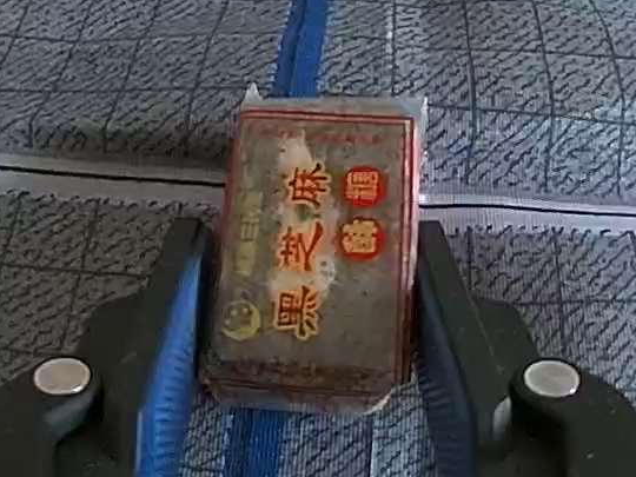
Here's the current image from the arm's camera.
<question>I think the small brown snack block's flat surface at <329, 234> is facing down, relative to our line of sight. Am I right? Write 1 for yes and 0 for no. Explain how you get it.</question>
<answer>Normal (right, down, forward): x=-0.05, y=-0.34, z=-0.94
Result: 0</answer>
